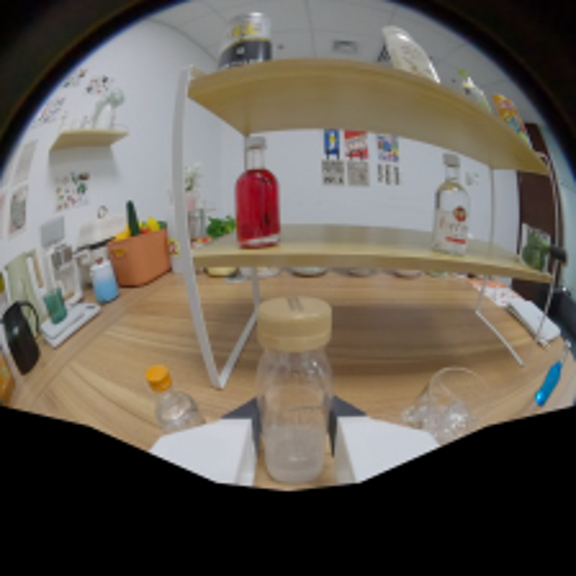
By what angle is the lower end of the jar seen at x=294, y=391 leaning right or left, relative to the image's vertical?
1° left.

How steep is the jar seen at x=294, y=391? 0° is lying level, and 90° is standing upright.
72°.

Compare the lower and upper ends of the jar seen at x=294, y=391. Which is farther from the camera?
Lower.

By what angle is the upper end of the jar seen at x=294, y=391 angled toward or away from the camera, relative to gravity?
18° away.

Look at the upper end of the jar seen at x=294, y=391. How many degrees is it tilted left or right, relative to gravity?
2° right.

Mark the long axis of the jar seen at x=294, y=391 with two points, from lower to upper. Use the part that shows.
x=292, y=482 and x=296, y=296

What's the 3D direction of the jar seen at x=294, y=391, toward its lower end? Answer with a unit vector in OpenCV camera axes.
(0.00, 1.00, 0.07)

